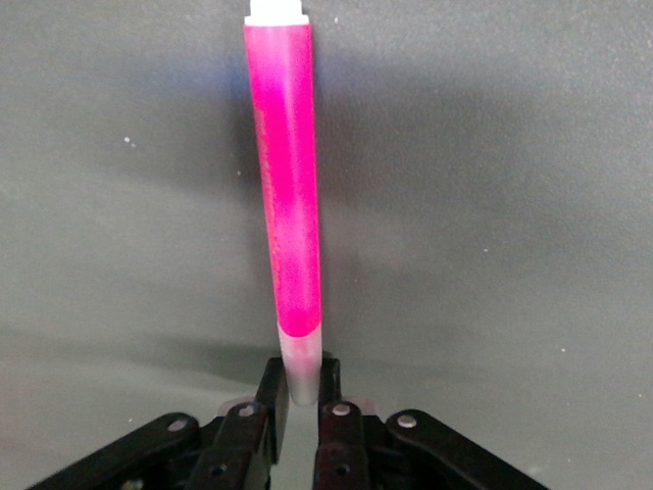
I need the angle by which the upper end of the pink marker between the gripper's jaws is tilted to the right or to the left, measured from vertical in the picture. left by 4 degrees
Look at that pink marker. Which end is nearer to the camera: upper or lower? upper
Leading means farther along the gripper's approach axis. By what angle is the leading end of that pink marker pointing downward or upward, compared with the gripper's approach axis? down by 64 degrees
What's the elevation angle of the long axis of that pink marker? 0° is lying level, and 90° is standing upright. 1 degree
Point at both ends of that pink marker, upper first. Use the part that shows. (x=274, y=0) and (x=306, y=404)
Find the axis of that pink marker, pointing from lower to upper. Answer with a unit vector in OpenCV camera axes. [-0.02, -0.86, -0.51]
